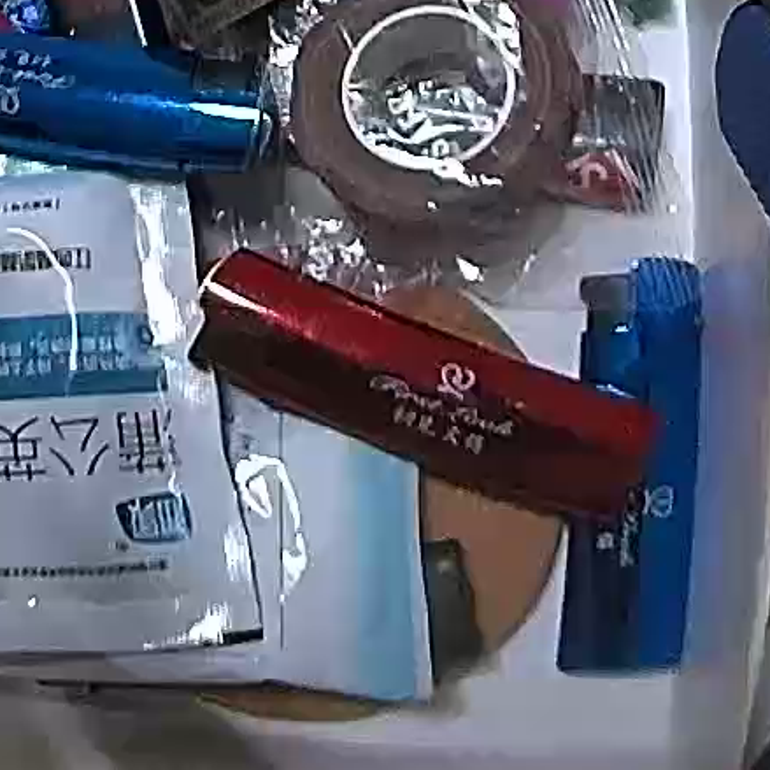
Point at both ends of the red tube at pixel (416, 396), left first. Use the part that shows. (197, 295) and (641, 478)
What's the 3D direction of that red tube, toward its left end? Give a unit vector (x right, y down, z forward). [-0.90, -0.43, -0.09]
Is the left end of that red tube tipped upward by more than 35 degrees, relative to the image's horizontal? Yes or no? No
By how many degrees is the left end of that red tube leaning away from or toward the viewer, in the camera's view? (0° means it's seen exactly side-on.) 7 degrees toward
